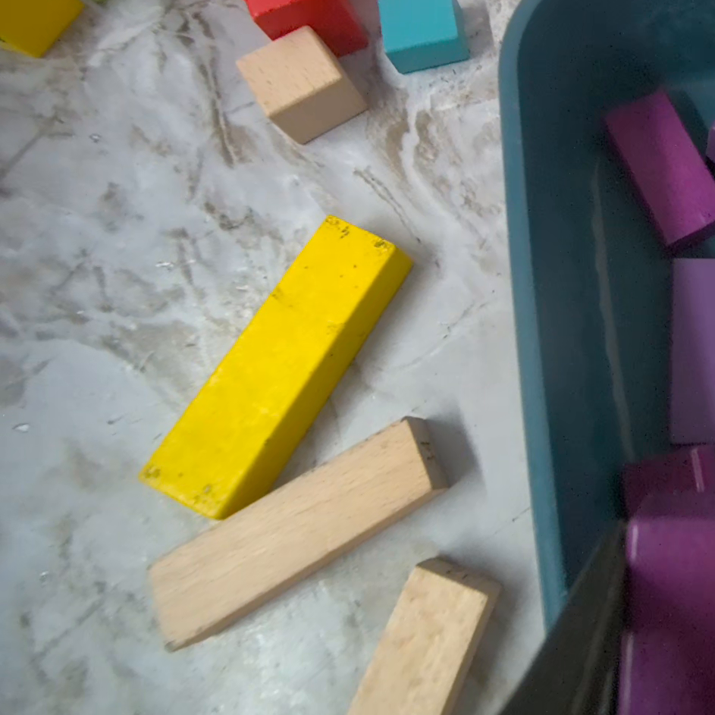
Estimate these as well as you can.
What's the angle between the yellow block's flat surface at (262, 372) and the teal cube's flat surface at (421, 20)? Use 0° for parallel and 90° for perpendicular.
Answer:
1°
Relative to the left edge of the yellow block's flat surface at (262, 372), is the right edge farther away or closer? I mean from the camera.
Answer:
closer
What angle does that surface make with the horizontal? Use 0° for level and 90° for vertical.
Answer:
1°
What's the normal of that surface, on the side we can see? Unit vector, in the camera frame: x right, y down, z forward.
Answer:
(-0.49, -0.20, -0.85)
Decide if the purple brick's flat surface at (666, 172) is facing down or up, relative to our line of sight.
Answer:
up
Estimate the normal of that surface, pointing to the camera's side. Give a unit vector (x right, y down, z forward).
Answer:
(-0.49, -0.18, -0.86)
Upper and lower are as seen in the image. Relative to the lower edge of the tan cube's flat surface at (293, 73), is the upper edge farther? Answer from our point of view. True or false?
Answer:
true
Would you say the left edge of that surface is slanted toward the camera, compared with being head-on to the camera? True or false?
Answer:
false
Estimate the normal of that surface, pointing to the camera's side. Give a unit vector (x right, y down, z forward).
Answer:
(-0.50, -0.17, -0.85)
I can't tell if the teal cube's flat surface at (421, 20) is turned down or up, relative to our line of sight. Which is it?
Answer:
up
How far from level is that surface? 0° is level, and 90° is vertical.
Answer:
1°
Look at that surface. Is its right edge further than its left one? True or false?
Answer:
false
